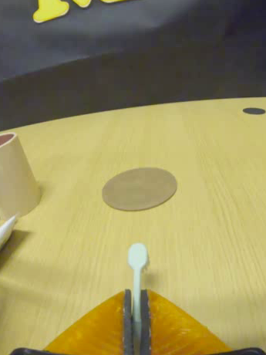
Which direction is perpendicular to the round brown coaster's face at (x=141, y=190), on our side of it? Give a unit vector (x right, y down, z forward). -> x=-0.19, y=-0.84, z=-0.51
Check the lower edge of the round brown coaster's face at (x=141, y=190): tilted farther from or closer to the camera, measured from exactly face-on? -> Closer to the camera.
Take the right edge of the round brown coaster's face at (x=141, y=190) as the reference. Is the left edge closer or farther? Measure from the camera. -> Farther.
